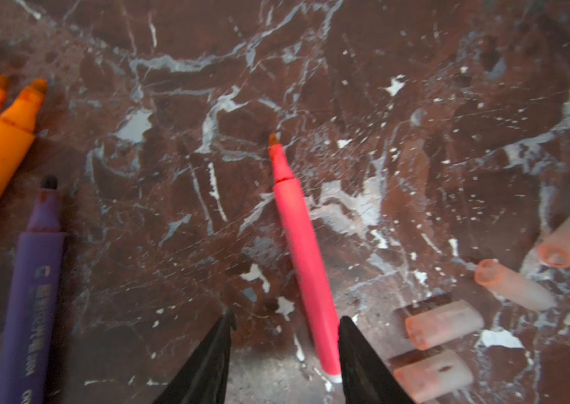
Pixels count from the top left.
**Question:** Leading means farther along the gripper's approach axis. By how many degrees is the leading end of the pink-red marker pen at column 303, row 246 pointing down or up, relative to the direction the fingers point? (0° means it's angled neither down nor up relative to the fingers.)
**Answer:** 59 degrees up

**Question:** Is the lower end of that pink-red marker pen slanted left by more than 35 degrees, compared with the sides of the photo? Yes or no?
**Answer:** No

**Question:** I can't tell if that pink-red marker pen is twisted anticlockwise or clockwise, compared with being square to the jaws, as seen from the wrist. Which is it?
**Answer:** Anticlockwise

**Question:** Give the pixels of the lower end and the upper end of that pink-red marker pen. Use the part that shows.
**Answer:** column 341, row 382 and column 271, row 134

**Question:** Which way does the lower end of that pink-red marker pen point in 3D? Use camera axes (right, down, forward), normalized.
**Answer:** (0.29, 0.96, -0.07)

